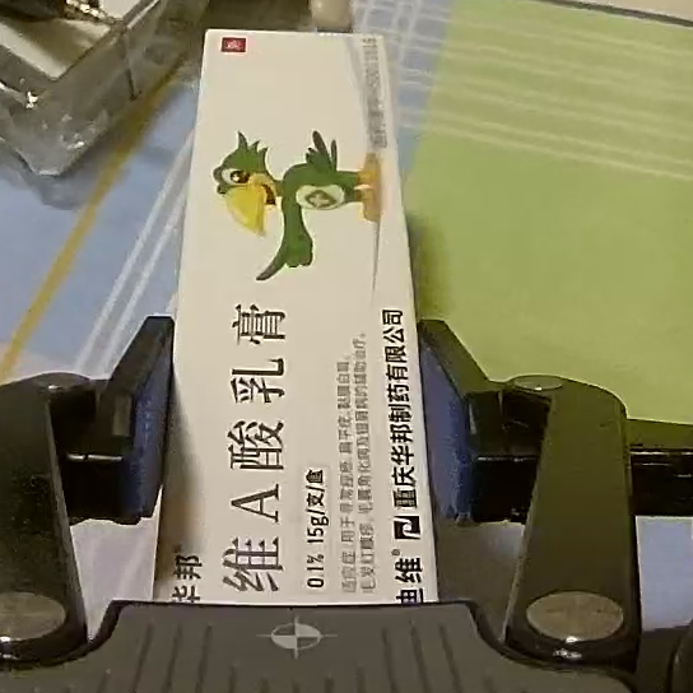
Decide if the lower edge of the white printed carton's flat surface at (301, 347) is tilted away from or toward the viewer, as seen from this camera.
toward
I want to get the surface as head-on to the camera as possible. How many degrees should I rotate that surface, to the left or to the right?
turn it 2° left
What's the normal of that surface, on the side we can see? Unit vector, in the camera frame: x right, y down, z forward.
x=0.07, y=-0.50, z=-0.86
